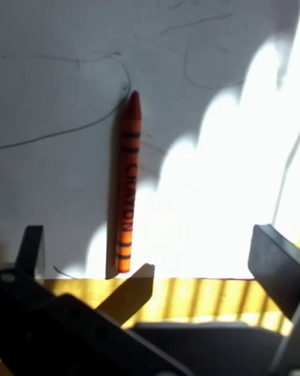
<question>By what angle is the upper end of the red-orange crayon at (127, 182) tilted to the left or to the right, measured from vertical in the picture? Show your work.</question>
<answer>Ends: upper (133, 91); lower (121, 273)
Result: to the right by 4 degrees</answer>
